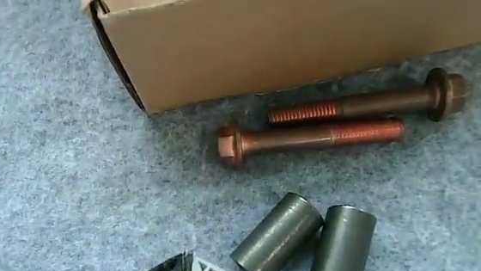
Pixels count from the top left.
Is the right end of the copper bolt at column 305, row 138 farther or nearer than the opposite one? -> Farther.
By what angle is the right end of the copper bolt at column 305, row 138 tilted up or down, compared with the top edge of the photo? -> 5° up.
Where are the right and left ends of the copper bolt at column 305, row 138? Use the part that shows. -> column 404, row 128 and column 218, row 146
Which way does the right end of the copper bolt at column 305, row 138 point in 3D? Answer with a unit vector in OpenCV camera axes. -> [0.99, -0.08, 0.10]
